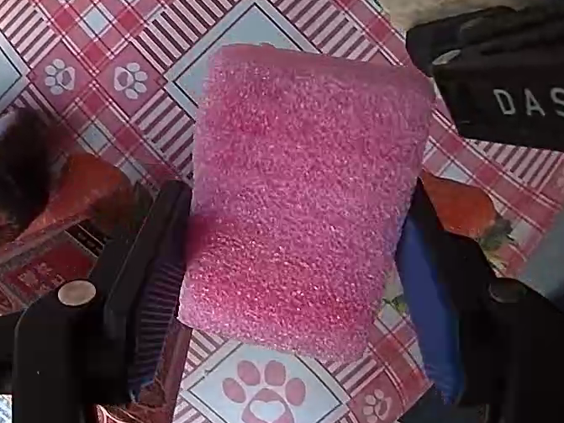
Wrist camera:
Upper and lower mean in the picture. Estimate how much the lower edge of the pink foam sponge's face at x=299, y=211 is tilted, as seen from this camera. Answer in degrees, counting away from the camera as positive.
21
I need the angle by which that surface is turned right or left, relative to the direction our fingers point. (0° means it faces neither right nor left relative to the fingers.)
8° left.
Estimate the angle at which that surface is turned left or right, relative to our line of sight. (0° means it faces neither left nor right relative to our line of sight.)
6° left.
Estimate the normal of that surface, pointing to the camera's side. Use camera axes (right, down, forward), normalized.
[-0.13, 0.36, -0.92]
